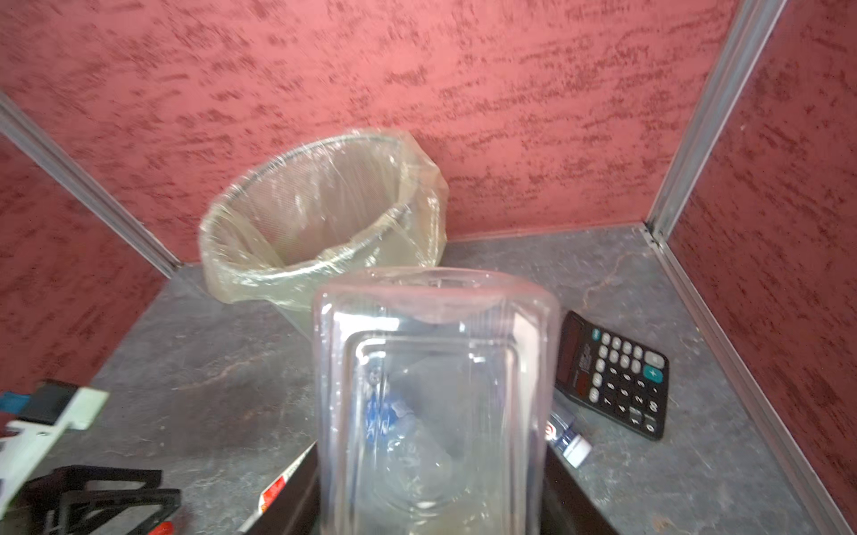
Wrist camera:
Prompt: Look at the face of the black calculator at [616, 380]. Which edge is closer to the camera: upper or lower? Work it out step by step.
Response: Normal (right, down, forward): x=-0.06, y=-0.60, z=-0.79
Result: the lower edge

